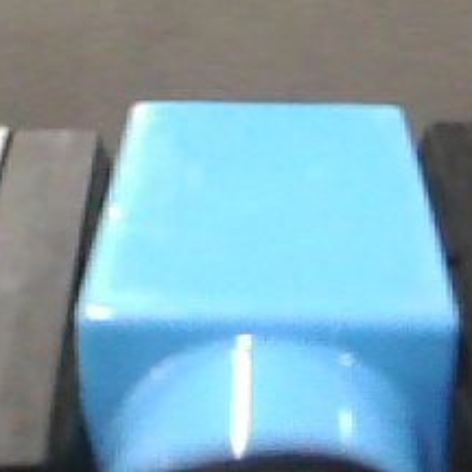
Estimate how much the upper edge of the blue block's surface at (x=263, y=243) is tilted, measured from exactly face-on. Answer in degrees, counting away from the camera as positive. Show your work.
Normal (right, down, forward): (0.07, -0.79, -0.61)
Result: 52
